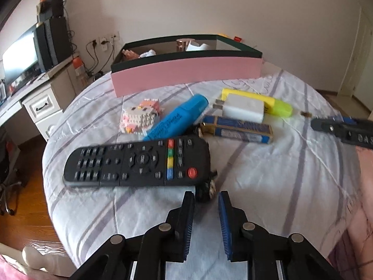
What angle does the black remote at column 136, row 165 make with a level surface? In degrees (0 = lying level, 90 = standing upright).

3°

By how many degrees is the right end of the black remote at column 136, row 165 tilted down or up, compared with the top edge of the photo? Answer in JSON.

{"direction": "up", "degrees": 4}

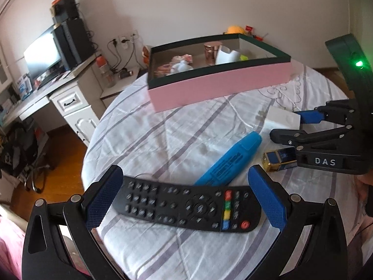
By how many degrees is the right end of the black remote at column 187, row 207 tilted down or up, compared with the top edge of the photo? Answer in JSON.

{"direction": "down", "degrees": 7}

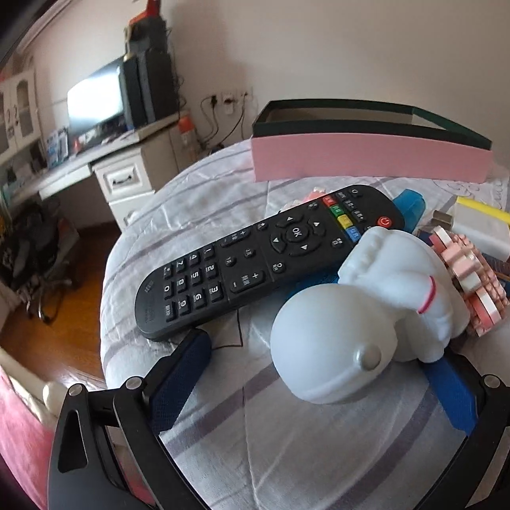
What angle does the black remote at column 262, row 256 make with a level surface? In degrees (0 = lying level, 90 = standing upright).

10°

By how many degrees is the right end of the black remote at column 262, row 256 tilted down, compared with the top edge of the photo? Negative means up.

-25

